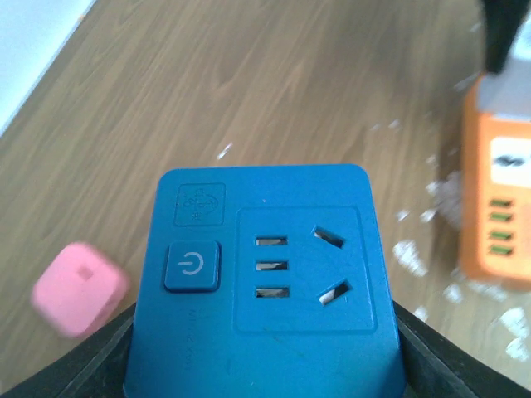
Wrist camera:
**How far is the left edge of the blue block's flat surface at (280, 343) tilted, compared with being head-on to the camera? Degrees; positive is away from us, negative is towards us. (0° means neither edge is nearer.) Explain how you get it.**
Normal (right, down, forward): (-0.03, -0.48, -0.87)
Result: 0

